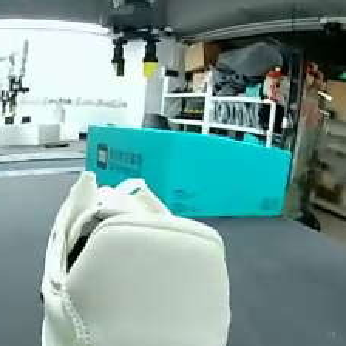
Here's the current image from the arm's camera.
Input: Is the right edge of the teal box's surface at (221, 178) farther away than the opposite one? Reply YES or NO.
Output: YES
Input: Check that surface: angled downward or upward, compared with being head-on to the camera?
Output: downward
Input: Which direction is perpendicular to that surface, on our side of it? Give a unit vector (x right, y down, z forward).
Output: (0.55, 0.19, -0.82)
